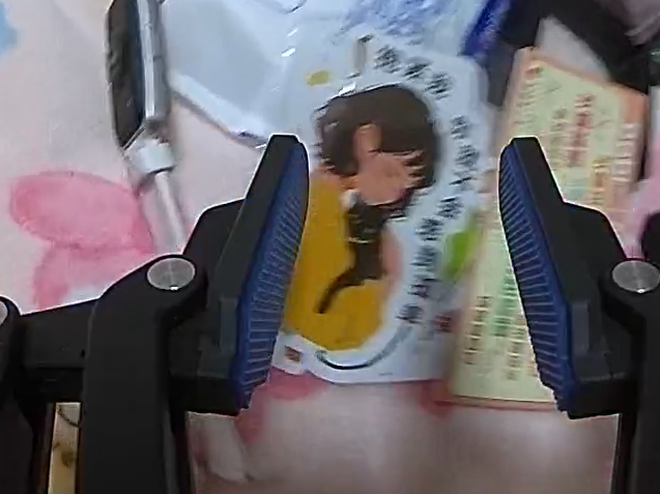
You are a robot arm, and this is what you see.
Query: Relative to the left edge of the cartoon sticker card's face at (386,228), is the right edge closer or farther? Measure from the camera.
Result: farther
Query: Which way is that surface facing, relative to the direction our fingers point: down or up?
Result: up
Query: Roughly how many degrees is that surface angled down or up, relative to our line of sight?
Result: down by 4 deg
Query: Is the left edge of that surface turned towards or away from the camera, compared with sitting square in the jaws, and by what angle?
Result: towards by 24 deg
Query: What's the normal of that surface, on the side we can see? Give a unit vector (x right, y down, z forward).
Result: [0.32, 0.10, -0.94]
